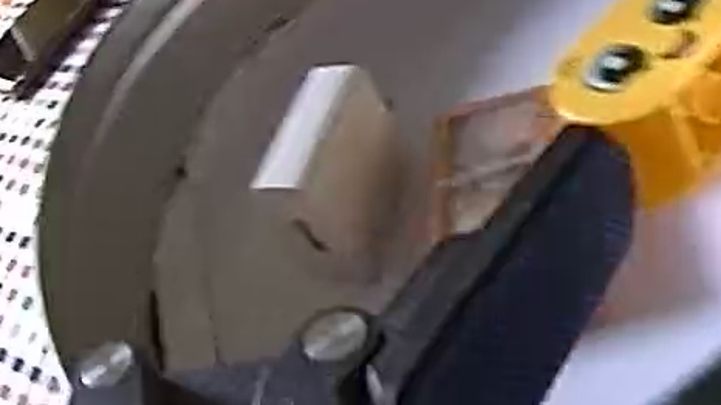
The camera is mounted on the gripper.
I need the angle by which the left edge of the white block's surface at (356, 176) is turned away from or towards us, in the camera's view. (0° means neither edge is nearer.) towards by 53°
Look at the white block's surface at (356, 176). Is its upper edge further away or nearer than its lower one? further away
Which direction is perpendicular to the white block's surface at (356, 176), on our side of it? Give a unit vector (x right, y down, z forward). [0.79, -0.10, -0.60]
